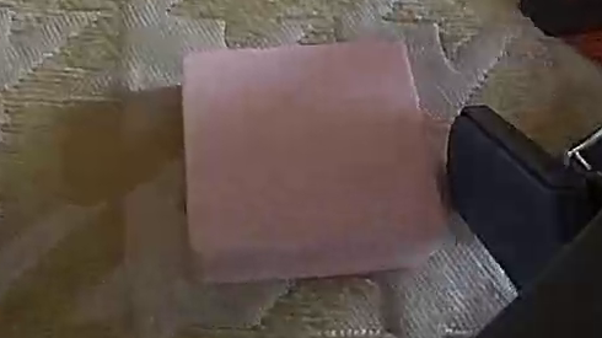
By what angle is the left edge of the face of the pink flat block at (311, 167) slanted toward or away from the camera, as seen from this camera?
3° toward
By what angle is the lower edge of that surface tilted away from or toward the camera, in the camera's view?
28° toward
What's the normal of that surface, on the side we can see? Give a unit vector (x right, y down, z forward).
(0.04, -0.47, -0.88)
